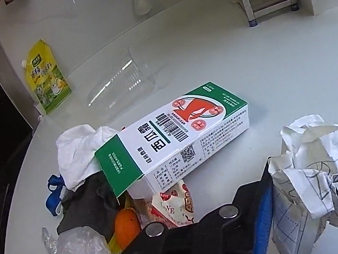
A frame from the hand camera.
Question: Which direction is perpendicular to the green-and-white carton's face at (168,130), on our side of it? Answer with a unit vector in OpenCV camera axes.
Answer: x=-0.25, y=-0.73, z=-0.64

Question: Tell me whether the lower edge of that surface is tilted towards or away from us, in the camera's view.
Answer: towards

